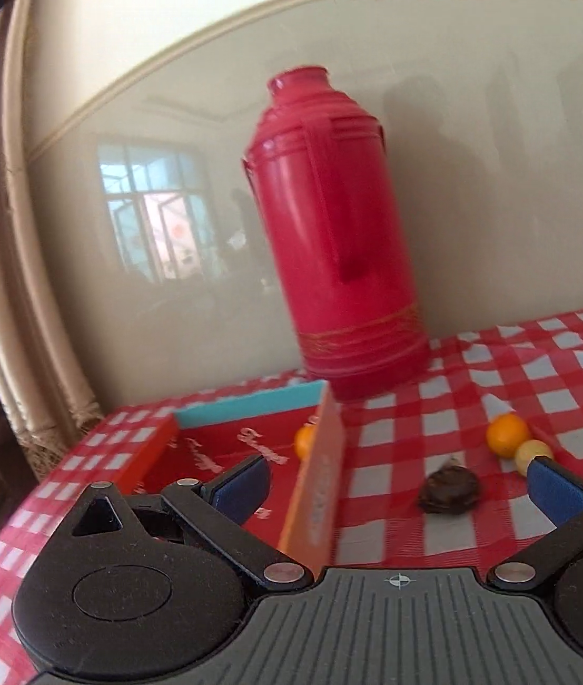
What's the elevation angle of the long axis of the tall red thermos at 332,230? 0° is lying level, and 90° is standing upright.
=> 87 degrees
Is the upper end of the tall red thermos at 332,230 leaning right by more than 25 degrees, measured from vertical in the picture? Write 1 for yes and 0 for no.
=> 0
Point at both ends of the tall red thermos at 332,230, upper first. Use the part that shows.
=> 286,70 and 383,393
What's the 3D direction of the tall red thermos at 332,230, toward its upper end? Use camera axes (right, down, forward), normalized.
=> [-0.35, -0.89, -0.29]
